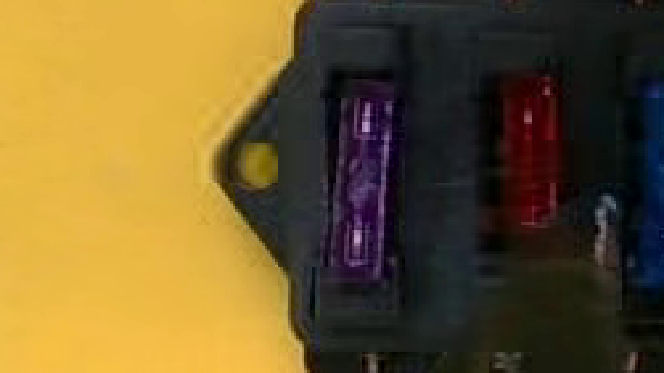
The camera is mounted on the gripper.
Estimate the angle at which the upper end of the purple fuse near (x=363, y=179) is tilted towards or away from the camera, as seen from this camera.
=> 4° towards
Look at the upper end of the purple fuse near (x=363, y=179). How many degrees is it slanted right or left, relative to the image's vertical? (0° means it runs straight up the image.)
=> 4° right
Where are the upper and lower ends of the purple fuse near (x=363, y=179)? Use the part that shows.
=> (x=369, y=79) and (x=356, y=280)
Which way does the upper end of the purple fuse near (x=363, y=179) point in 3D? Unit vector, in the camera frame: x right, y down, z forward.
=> x=0.06, y=-1.00, z=-0.08
